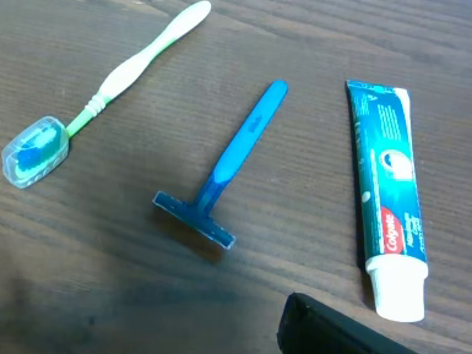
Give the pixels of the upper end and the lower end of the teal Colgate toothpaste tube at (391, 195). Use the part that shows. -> (378, 75) and (404, 321)
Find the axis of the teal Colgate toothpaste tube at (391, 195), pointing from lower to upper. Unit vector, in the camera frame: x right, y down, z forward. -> (0.11, -0.79, 0.60)
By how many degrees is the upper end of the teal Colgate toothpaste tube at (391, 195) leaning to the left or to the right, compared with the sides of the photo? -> 6° to the left
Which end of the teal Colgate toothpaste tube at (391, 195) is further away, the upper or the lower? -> the upper end
